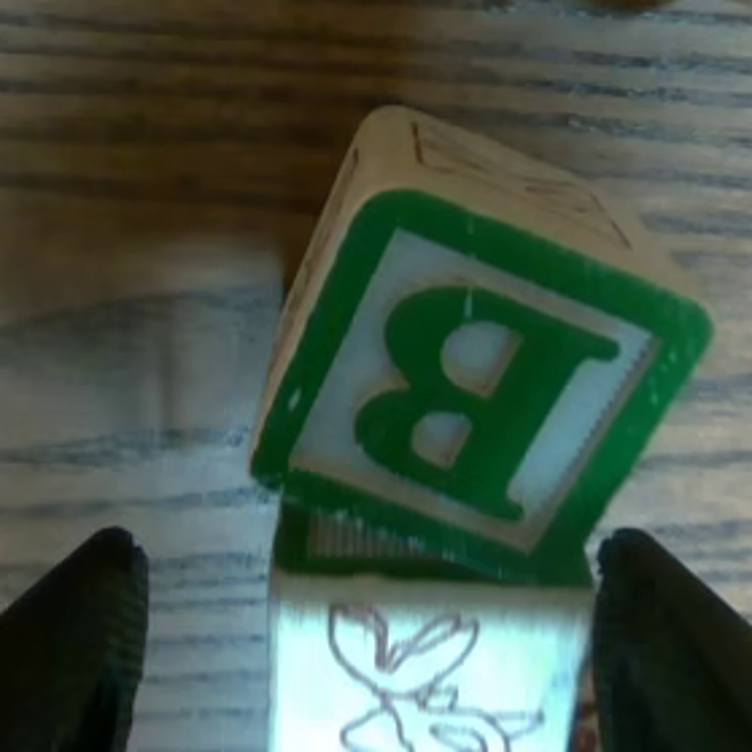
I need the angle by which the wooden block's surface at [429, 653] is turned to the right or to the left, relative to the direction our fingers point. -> to the left by 3°
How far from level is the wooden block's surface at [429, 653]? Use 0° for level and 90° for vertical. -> 4°
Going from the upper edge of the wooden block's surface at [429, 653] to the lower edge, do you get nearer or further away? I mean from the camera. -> further away
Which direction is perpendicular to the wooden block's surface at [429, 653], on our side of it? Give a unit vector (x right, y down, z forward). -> [-0.03, 0.42, -0.91]
